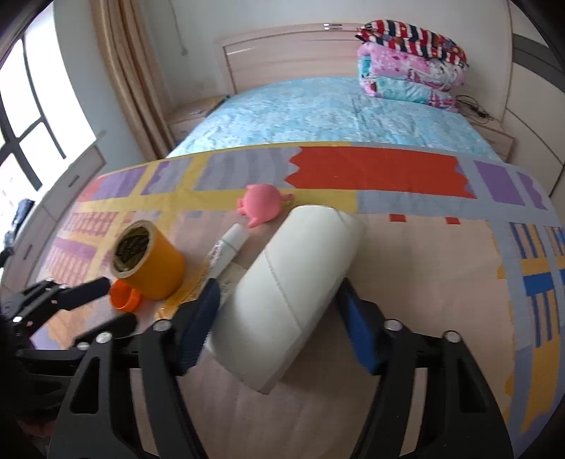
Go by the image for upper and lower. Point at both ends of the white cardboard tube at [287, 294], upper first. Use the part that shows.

[336, 206] and [233, 377]

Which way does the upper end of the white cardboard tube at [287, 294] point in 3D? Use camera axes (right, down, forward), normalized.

x=0.50, y=-0.73, z=0.47

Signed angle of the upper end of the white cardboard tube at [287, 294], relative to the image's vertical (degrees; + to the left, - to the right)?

-31

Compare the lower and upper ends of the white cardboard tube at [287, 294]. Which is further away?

upper

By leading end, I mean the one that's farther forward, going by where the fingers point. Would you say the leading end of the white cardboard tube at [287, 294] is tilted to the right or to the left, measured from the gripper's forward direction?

right

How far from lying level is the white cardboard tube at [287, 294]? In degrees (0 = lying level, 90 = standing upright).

2°

